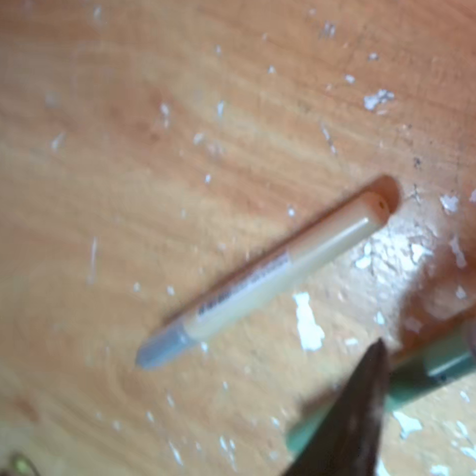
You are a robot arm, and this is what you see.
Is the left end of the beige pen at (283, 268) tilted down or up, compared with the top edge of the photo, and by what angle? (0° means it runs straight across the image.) 34 degrees down
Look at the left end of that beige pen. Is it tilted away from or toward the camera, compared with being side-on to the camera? Away from the camera
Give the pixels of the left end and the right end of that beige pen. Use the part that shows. (136, 365) and (385, 200)
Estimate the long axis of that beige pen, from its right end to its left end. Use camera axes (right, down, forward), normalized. [-0.53, 0.41, 0.74]
